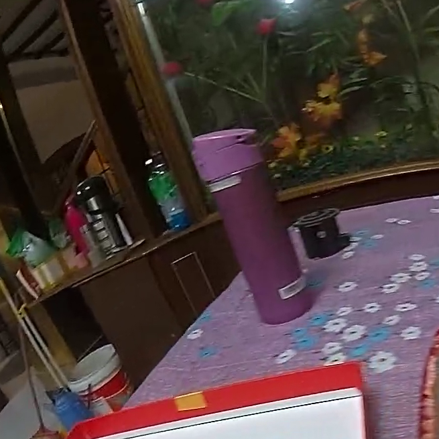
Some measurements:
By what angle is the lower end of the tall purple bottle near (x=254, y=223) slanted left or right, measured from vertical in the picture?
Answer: 20° right
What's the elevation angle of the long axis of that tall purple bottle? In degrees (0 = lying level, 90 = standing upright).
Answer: 89°
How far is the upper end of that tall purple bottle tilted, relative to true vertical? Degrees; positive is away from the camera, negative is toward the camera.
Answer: 0
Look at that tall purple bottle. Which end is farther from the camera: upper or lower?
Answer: lower
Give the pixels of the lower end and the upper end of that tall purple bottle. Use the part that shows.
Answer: (x=290, y=320) and (x=219, y=127)
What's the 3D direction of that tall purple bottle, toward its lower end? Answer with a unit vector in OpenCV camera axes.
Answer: x=0.37, y=0.92, z=0.14
